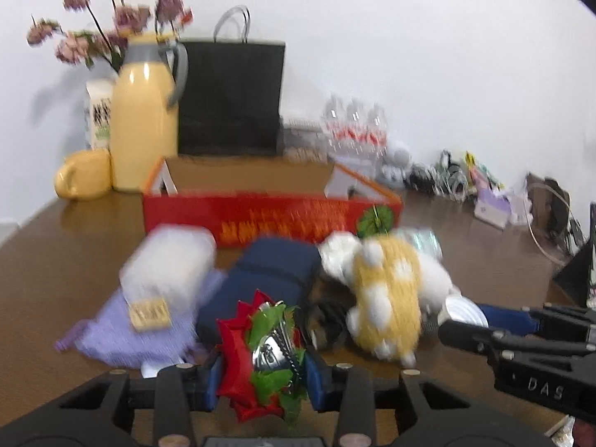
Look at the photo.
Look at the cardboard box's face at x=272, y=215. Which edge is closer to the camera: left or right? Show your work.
Normal (right, down, forward): x=0.31, y=0.42, z=-0.85
Result: the left edge

